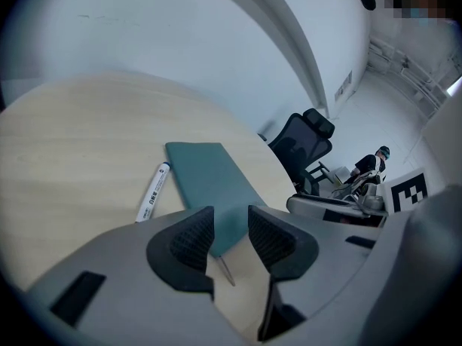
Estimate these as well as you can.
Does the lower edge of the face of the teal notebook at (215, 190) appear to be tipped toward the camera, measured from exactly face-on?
yes
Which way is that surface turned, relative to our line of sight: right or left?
right
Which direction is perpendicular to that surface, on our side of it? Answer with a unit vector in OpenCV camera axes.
(0.47, -0.61, -0.64)
